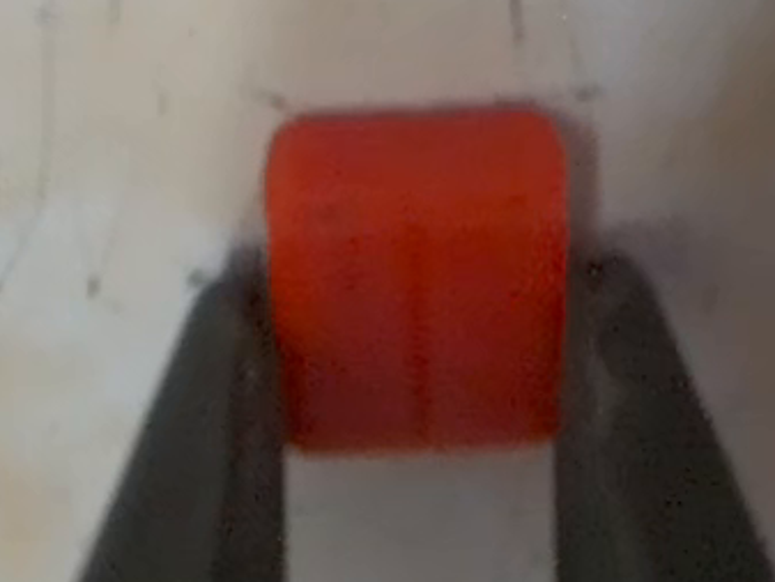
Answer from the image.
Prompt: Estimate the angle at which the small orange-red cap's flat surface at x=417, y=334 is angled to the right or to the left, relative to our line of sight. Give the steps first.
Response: Normal (right, down, forward): (0.01, 0.69, -0.73)
Result: 2 degrees to the right.

